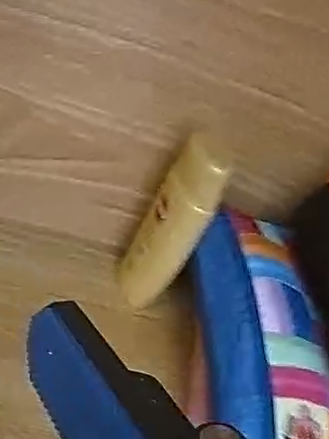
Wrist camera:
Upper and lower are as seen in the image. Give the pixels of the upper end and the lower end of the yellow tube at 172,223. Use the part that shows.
214,139 and 126,305

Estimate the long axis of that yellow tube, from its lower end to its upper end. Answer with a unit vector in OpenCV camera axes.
(0.42, -0.77, -0.47)

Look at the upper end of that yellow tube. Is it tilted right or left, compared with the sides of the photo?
right

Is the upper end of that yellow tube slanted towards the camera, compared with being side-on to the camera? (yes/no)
yes

